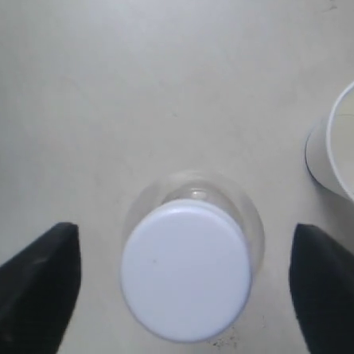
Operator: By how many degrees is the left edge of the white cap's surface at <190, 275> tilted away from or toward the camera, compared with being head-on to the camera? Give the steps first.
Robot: Normal (right, down, forward): x=-0.10, y=-0.04, z=-0.99
Result: 4° away from the camera
